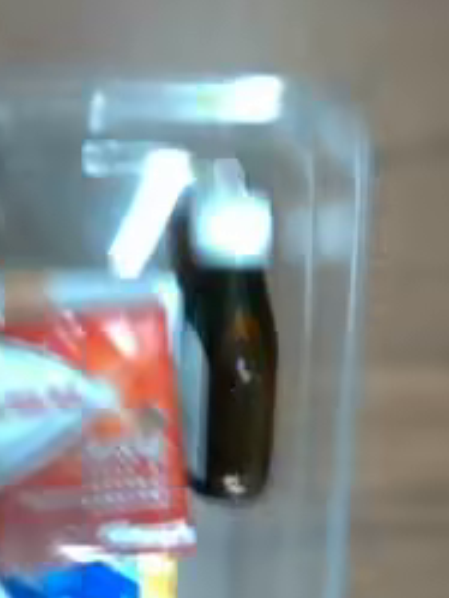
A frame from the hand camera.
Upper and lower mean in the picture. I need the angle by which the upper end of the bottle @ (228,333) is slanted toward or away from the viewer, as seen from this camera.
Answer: 4 degrees away
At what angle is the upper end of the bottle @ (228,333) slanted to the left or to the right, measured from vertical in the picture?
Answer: 1 degree left
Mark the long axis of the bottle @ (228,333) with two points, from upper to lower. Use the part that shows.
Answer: (224,161) and (232,500)
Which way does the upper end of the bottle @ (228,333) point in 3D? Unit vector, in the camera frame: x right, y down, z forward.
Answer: x=-0.03, y=-0.99, z=0.11
